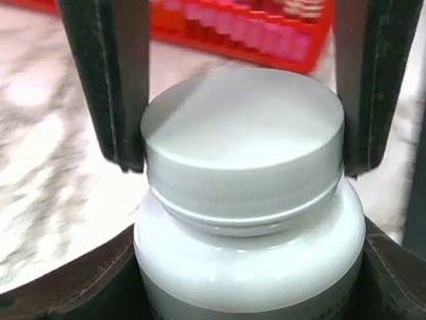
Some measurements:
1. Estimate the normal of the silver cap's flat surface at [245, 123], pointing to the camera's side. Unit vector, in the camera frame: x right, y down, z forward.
(-0.09, -0.81, -0.58)
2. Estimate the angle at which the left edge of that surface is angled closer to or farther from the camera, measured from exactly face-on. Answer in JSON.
{"direction": "farther", "degrees": 5}
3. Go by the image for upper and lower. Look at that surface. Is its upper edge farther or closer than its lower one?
farther
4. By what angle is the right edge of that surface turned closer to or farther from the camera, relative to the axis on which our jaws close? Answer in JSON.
{"direction": "none", "degrees": 0}
